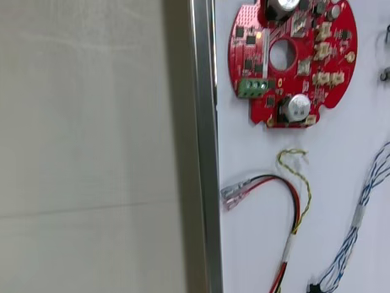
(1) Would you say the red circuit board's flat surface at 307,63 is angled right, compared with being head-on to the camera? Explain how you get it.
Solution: Normal (right, down, forward): x=0.18, y=-0.04, z=-0.98
Result: Yes.
